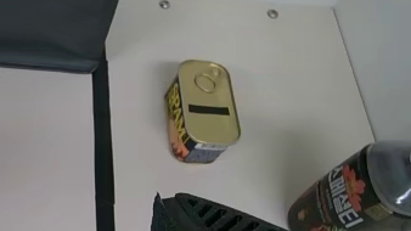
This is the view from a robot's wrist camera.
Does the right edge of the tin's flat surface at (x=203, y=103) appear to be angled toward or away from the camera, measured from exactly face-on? Away from the camera.
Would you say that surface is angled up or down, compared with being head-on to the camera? Up.
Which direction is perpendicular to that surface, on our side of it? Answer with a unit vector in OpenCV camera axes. [0.36, -0.55, -0.75]
